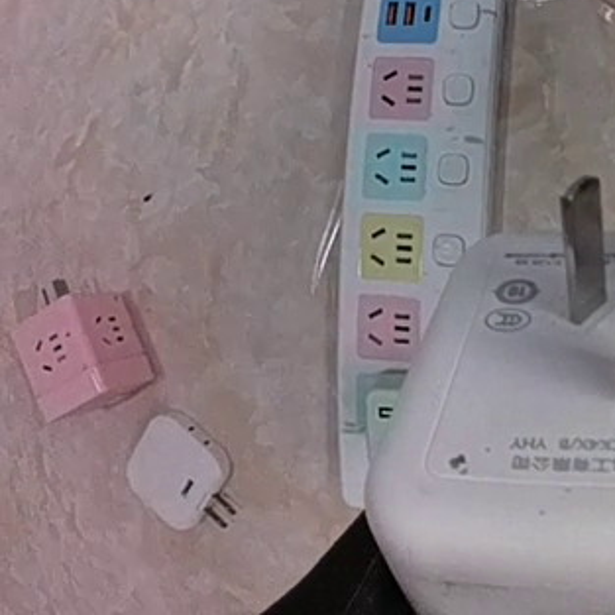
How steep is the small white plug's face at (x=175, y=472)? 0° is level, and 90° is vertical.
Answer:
2°
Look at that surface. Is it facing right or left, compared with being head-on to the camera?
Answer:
left
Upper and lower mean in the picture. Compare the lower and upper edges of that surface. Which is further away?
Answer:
lower
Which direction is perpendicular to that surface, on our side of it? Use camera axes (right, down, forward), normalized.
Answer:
(-0.33, 0.08, -0.94)
